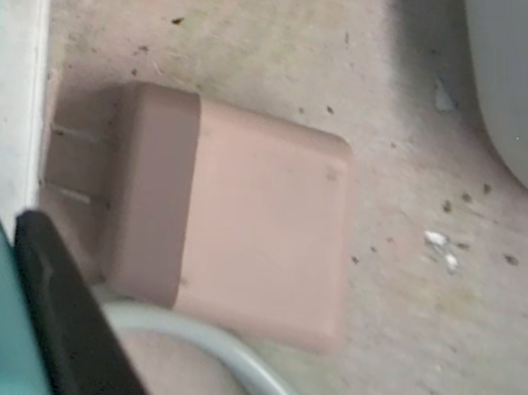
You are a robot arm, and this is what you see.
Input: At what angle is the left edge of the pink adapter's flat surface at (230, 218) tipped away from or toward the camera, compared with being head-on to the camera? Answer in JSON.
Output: {"direction": "toward", "degrees": 16}
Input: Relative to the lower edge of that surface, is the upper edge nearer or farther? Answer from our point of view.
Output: nearer
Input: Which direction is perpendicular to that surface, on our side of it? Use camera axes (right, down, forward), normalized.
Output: (0.31, 0.15, -0.94)
